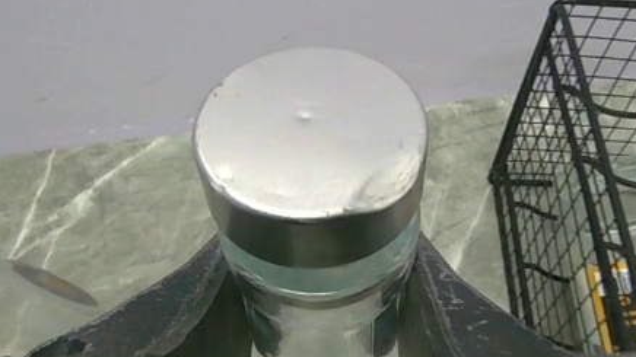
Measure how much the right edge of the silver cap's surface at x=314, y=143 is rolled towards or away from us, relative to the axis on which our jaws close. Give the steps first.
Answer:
Normal (right, down, forward): x=-0.06, y=-0.54, z=-0.84
Line between the fingertips: x=1.00, y=0.01, z=-0.07
Result: 1 degree towards
